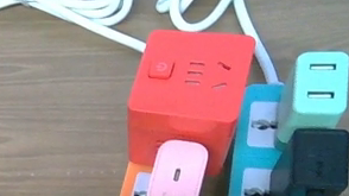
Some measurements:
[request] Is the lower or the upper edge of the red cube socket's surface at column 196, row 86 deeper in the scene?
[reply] The upper edge.
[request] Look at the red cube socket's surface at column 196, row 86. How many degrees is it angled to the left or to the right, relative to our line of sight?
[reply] 4 degrees to the right.
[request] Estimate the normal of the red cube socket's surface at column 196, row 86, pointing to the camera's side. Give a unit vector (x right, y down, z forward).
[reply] x=0.03, y=-0.60, z=-0.80
